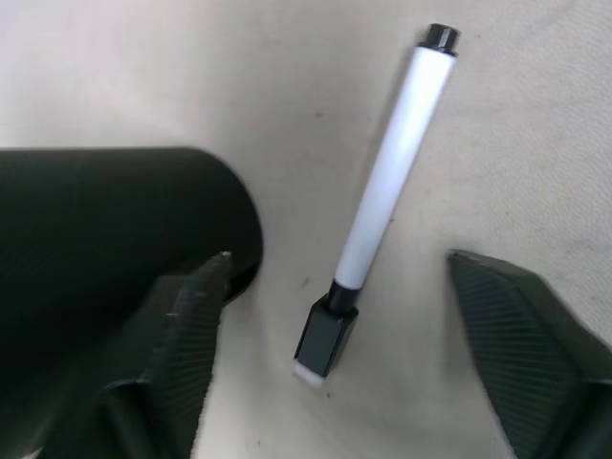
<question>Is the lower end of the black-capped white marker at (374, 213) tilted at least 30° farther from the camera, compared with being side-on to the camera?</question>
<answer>No</answer>
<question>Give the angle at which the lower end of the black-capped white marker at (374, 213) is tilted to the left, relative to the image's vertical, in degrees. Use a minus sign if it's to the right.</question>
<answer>21</answer>
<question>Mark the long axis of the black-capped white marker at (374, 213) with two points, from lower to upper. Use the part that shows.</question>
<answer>(308, 383) and (444, 25)</answer>
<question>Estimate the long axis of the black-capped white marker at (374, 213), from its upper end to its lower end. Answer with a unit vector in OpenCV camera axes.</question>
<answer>(-0.29, 0.90, 0.34)</answer>
